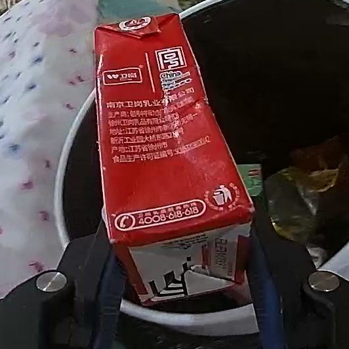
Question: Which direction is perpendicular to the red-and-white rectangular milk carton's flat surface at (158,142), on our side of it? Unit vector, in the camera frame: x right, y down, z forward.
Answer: (-0.07, -0.58, -0.81)

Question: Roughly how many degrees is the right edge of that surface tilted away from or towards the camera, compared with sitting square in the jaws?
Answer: 3° towards

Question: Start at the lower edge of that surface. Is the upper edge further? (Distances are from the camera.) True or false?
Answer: true

